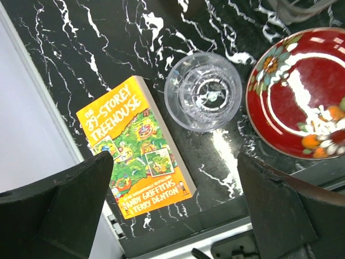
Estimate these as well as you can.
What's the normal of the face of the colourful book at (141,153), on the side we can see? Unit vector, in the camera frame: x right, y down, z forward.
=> [-0.33, 0.14, -0.93]
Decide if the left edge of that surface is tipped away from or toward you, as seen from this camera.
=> away
